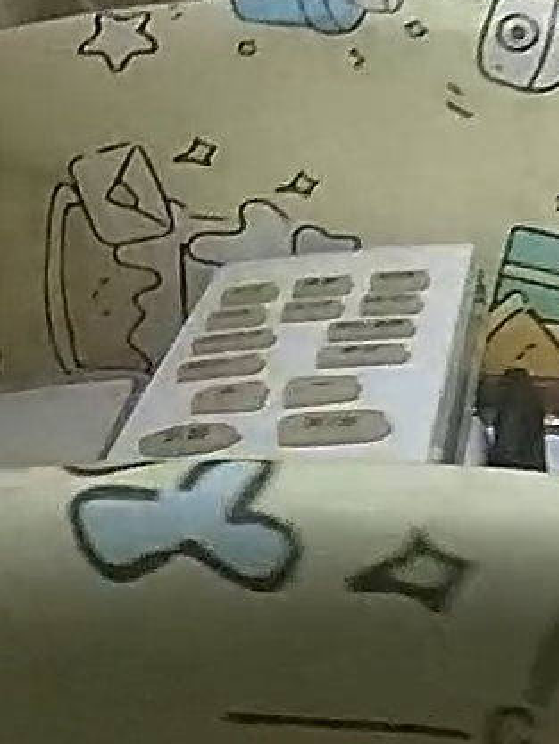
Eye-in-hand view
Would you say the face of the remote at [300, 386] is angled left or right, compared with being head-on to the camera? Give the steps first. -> Normal (right, down, forward): (-0.21, -0.86, -0.47)
Result: left
